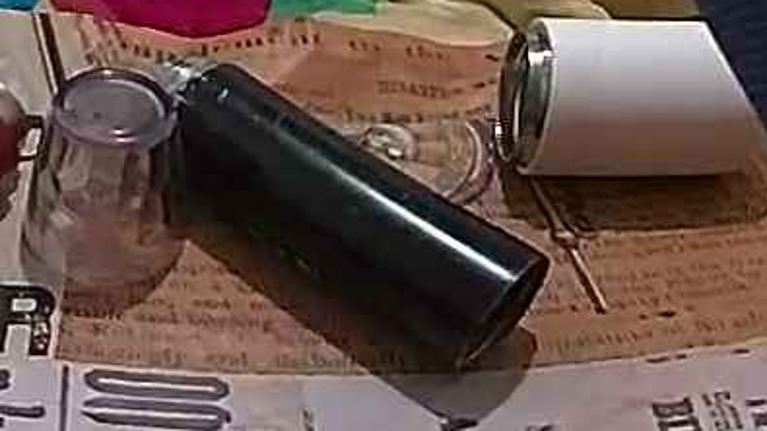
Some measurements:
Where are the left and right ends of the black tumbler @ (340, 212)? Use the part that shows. (173, 87) and (512, 327)
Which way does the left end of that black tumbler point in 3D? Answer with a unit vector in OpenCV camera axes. x=-0.76, y=-0.56, z=0.34
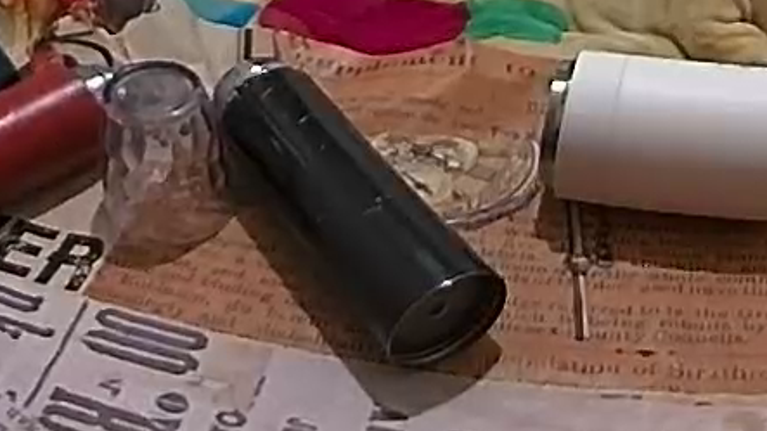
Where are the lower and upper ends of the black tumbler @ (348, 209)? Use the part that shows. (459, 350) and (242, 62)
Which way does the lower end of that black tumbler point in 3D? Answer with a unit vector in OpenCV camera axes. x=0.48, y=0.65, z=-0.59
